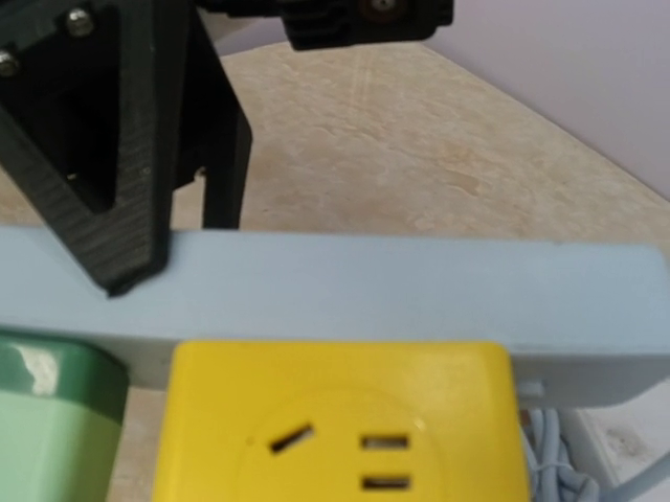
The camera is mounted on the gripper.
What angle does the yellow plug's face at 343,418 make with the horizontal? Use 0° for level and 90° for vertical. 10°.
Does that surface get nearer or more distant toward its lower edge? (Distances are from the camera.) Nearer.
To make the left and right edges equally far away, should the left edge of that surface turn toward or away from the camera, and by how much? Turn it away from the camera by 1°.
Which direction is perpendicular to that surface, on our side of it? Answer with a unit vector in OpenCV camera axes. x=0.00, y=-0.59, z=-0.81
